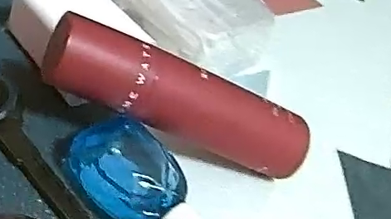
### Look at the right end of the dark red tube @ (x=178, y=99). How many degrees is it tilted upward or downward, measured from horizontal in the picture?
24° downward

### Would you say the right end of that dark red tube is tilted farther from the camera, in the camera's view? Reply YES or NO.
YES

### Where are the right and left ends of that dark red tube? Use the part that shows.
(x=305, y=156) and (x=48, y=44)

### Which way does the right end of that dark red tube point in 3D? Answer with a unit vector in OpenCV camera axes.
(0.81, 0.34, 0.48)

